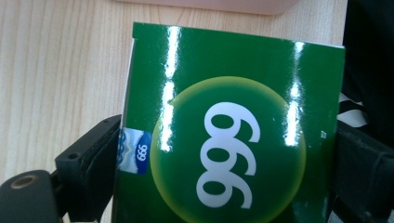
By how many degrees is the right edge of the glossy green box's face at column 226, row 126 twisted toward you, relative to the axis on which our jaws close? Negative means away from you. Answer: 1
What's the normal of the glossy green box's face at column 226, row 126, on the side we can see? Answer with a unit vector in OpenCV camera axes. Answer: [-0.02, 0.02, -1.00]
